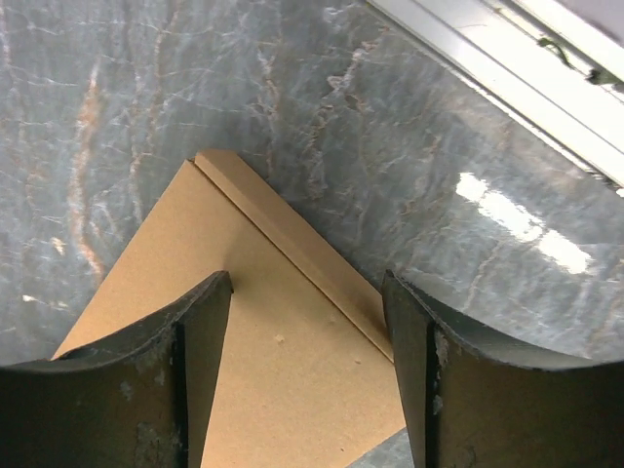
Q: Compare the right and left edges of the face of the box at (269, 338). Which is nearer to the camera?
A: right
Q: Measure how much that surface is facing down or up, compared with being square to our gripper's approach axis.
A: up by 33°
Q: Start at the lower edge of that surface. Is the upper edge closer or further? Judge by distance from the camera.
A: closer
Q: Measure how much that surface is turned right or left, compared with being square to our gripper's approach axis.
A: left by 16°
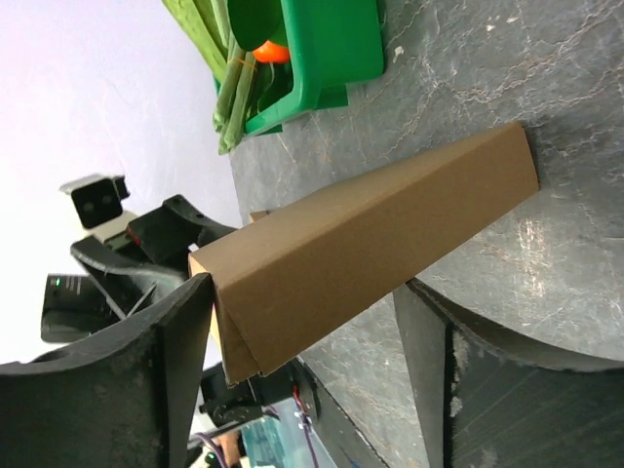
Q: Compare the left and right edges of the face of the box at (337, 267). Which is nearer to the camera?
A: left
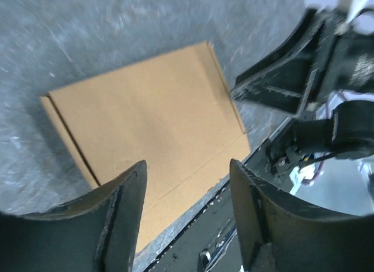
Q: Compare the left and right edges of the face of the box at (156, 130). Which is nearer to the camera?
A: left
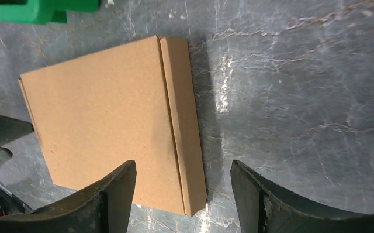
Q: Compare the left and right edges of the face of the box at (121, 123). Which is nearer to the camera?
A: right
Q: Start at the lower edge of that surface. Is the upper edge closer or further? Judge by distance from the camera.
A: closer
